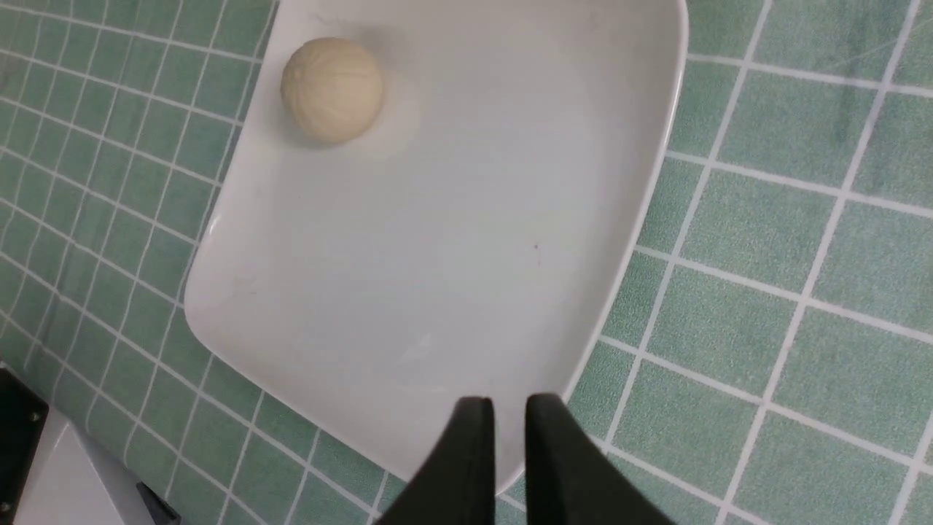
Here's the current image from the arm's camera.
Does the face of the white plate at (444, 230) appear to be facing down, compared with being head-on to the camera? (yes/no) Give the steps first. Normal (right, down, forward): (-0.53, -0.14, -0.84)
Result: No
